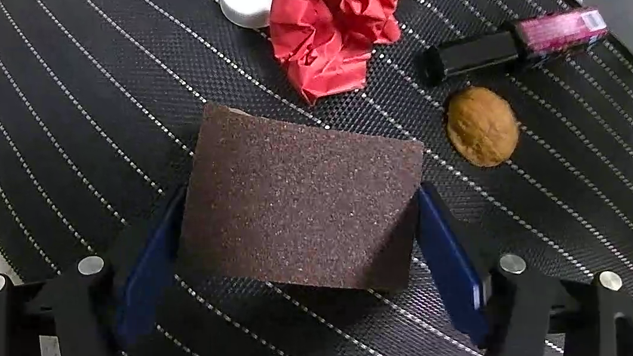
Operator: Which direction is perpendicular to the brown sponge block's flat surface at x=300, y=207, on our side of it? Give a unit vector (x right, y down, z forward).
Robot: x=0.20, y=-0.04, z=-0.98
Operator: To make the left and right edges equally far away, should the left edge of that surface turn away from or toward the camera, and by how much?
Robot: Turn it 9 degrees away from the camera
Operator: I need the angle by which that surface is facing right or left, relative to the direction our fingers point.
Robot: 10 degrees right
